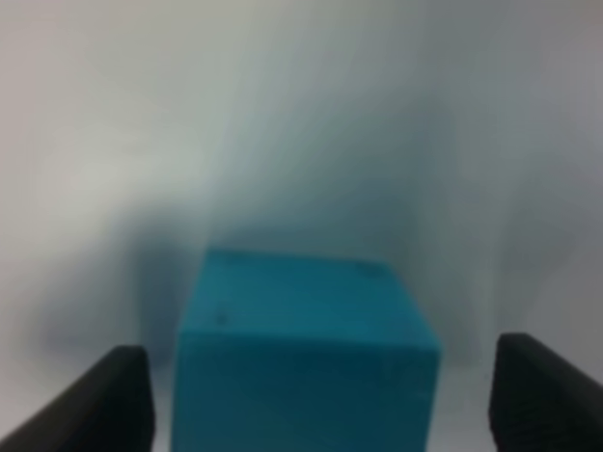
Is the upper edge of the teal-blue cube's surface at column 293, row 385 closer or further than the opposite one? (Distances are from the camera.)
closer
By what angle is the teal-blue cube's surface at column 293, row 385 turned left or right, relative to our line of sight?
5 deg right
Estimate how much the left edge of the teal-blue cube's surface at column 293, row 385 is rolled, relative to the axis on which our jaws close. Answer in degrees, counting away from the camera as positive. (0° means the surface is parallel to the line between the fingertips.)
-4
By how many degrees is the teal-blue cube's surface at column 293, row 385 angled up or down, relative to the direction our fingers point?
10 deg up
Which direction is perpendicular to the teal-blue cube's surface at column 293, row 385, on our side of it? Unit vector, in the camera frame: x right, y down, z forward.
[0.08, 0.21, -0.97]
